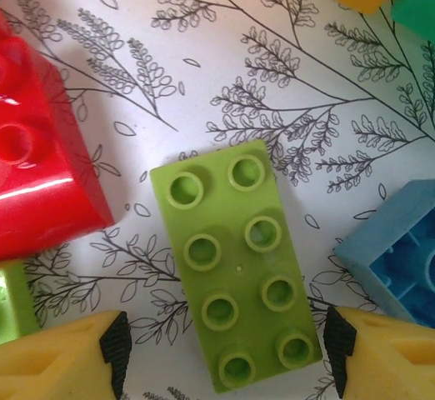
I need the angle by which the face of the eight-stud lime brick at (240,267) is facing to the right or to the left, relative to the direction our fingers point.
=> 6 degrees right
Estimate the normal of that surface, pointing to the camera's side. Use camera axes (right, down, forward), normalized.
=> (0.07, 0.03, -1.00)
